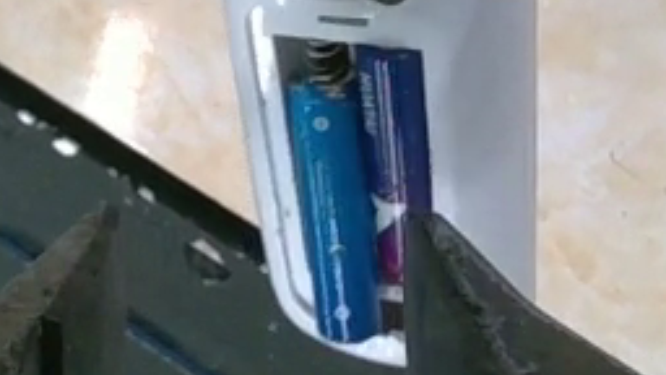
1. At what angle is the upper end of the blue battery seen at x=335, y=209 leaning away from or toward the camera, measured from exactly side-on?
34 degrees toward the camera
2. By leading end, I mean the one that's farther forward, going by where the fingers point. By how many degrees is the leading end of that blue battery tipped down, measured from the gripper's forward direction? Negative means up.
-67
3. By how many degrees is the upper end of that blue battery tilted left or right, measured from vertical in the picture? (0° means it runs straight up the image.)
6 degrees left
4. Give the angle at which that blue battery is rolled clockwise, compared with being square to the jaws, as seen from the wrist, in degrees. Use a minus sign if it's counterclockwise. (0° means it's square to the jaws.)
-7
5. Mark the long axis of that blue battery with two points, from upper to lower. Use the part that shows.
x=321, y=80 and x=350, y=341
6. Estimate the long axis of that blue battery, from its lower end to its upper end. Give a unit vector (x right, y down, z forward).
(-0.09, -0.84, -0.54)
